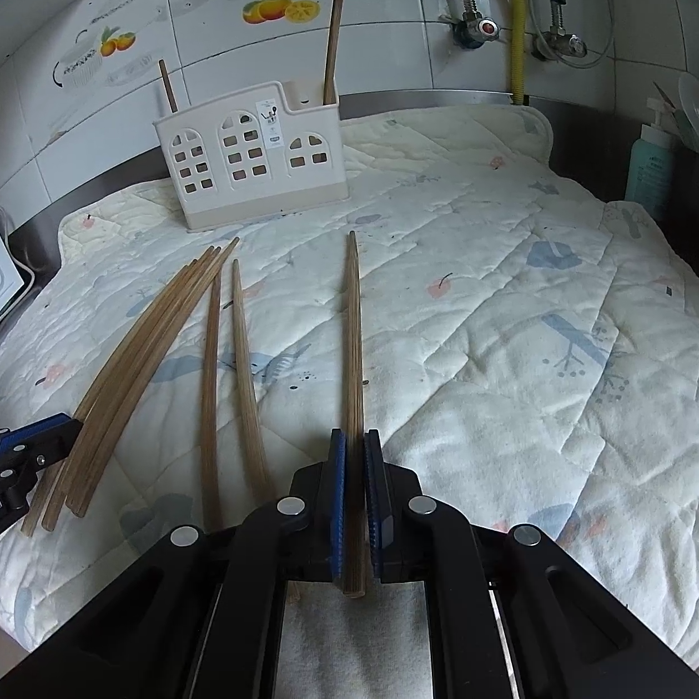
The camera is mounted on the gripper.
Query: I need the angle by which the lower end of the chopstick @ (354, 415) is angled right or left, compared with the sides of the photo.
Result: 1 deg right
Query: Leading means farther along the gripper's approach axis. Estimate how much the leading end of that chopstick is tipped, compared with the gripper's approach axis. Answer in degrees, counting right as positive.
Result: 0
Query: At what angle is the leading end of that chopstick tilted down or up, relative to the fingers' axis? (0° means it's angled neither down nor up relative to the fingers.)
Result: 31 deg up
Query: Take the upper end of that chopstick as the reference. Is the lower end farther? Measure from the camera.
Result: no
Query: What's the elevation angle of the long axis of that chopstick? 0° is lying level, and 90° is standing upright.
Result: 1 deg
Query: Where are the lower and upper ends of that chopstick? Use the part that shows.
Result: (356, 597) and (351, 231)
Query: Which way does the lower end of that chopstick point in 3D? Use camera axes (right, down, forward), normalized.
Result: [0.00, 0.70, -0.71]
